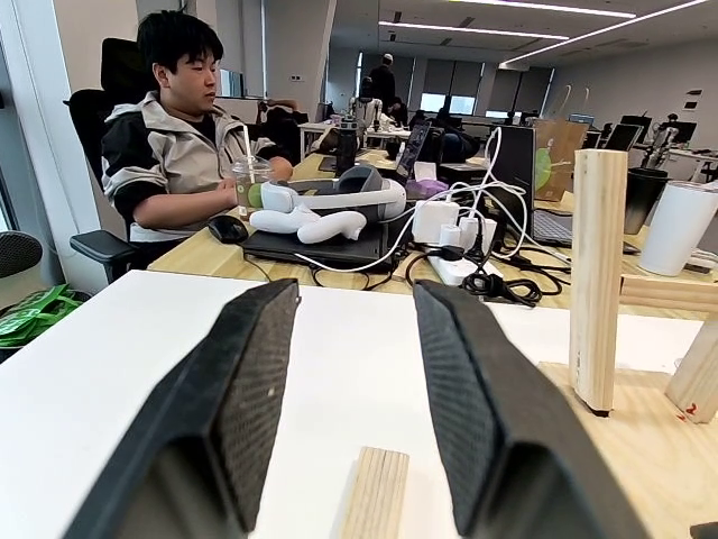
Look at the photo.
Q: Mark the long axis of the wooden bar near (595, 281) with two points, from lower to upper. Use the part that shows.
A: (590, 413) and (601, 147)
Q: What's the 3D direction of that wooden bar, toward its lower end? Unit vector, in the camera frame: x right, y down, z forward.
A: x=0.11, y=0.97, z=0.20
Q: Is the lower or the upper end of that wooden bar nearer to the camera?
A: Upper
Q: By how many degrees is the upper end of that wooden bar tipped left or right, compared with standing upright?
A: Left by 17 deg
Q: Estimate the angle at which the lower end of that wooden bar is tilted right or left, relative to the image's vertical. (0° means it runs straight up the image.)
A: Left by 2 deg
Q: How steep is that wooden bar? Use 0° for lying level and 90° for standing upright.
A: 73 deg
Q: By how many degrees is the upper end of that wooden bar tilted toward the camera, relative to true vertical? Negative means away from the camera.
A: -3
